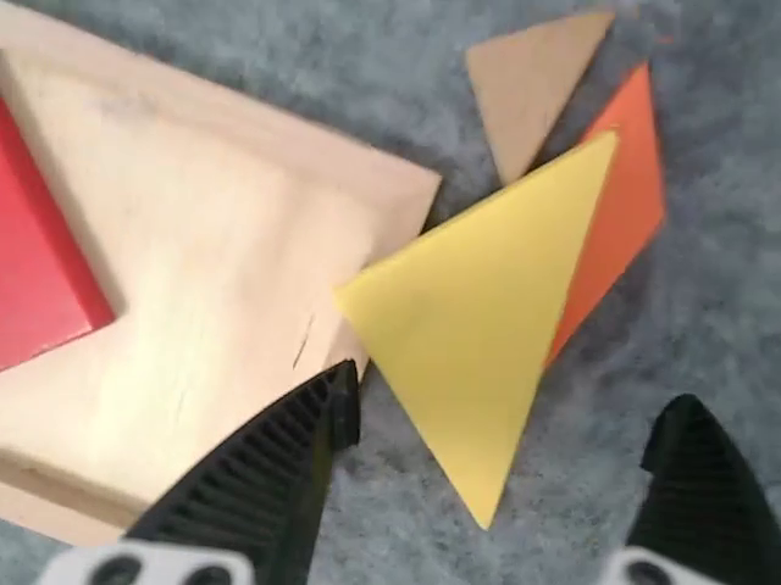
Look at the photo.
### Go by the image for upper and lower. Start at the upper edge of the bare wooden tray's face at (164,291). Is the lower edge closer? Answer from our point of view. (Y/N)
N

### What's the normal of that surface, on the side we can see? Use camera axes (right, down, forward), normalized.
x=0.00, y=0.22, z=-0.98

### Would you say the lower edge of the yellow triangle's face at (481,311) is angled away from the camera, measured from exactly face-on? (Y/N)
Y

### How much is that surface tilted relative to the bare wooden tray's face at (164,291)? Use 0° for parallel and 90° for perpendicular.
5°

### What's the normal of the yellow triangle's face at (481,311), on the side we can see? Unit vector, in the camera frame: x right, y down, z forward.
x=-0.08, y=0.20, z=-0.98

